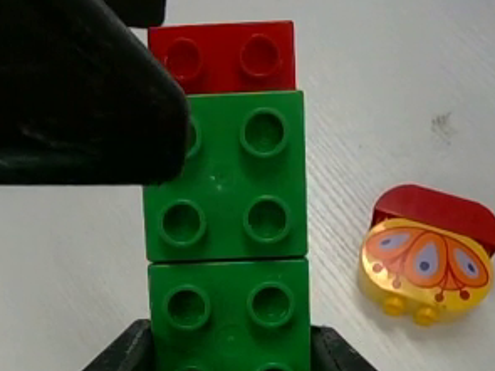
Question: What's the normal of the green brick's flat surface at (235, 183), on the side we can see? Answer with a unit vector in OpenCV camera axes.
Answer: x=0.05, y=-0.05, z=-1.00

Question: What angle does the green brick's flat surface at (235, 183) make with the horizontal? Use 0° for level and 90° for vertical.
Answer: 22°.

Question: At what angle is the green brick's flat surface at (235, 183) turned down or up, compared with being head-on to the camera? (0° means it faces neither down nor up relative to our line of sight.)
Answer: Up by 3°.

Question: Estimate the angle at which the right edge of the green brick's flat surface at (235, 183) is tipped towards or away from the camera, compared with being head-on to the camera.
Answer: Away from the camera by 2°.

